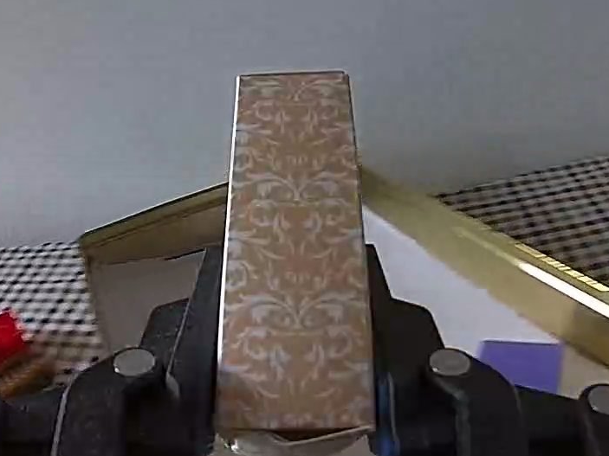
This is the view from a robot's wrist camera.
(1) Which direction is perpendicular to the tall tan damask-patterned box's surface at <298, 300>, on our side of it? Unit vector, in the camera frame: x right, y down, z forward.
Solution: x=-0.01, y=-0.49, z=-0.87
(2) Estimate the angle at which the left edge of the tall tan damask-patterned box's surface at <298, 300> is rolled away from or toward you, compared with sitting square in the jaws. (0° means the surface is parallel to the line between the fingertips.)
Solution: away by 3°
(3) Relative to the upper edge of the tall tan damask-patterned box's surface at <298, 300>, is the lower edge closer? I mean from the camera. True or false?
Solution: true
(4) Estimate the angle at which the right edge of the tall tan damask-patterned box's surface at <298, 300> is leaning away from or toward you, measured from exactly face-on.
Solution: toward by 1°
